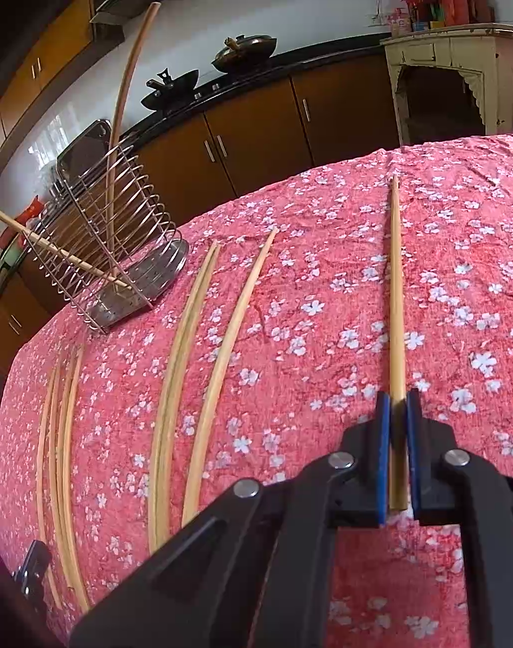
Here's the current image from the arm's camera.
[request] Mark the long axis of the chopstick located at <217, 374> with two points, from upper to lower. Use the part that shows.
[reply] <275, 228> and <188, 527>
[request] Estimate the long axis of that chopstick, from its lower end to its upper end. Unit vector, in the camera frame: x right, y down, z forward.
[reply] x=0.27, y=-0.80, z=0.54
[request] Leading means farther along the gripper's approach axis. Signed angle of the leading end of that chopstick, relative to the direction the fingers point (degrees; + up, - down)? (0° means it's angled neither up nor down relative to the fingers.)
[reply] 38
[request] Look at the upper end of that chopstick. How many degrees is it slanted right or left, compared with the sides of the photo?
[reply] Right by 16 degrees
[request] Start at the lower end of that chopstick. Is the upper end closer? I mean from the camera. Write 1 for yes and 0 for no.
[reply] 0
